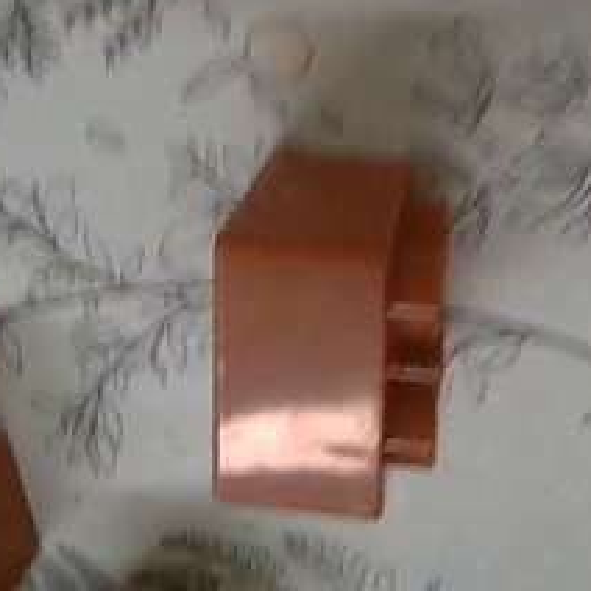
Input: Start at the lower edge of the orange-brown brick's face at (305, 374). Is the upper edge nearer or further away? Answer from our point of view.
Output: nearer
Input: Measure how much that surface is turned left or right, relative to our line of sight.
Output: 14° left
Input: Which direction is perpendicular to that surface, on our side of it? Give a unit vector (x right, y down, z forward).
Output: (-0.22, 0.41, -0.89)
